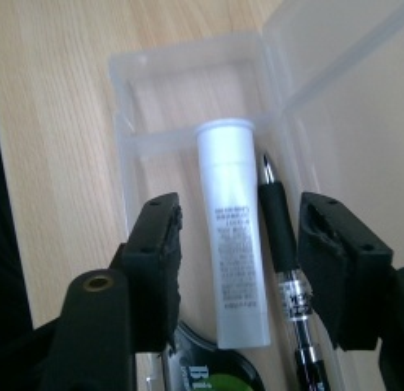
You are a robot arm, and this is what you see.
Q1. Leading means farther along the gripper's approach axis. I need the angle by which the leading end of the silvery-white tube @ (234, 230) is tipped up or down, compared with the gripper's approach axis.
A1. 63° up

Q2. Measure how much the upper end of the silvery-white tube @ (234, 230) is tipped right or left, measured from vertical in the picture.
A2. 4° left

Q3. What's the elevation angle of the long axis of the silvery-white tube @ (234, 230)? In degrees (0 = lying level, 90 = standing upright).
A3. 4°

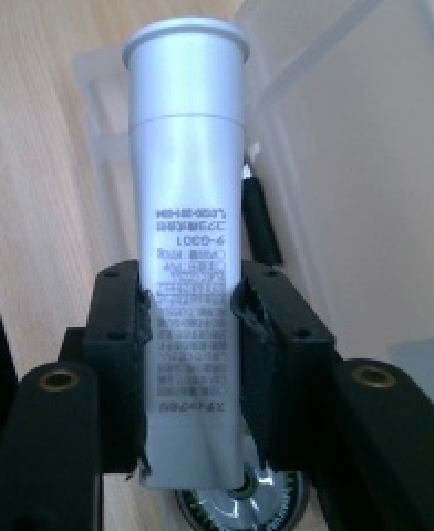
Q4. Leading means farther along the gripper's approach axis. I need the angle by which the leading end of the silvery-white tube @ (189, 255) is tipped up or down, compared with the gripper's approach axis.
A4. 71° up

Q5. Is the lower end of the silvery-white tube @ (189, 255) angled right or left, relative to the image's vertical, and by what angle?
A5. 2° right

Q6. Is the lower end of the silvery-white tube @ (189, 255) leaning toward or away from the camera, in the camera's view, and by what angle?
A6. 3° toward

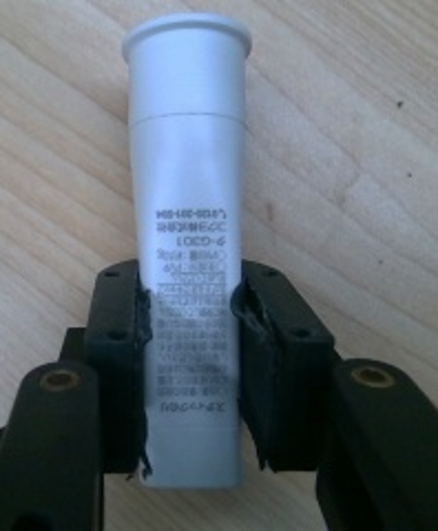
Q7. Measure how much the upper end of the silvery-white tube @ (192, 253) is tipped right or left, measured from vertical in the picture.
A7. 2° left

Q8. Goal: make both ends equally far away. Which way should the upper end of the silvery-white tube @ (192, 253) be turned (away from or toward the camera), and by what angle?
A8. Turn it 7° away from the camera

